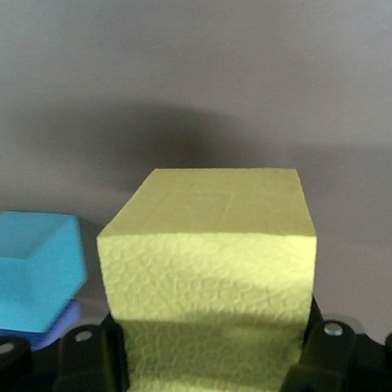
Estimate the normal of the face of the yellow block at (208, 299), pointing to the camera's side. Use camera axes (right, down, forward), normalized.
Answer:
(-0.14, 0.39, -0.91)
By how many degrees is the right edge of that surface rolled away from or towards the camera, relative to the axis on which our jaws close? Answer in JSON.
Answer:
{"direction": "towards", "degrees": 2}
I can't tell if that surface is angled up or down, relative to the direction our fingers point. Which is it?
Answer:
down
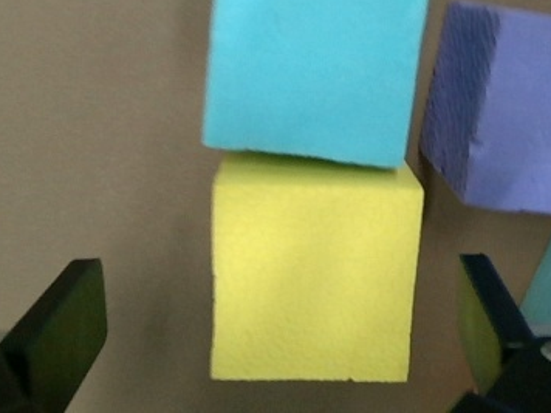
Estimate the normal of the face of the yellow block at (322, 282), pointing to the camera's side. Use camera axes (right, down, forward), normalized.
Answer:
(-0.02, 0.35, -0.94)
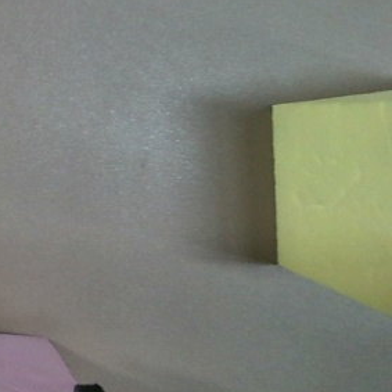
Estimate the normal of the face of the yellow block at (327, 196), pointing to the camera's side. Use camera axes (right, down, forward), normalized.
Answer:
(-0.90, 0.11, -0.42)
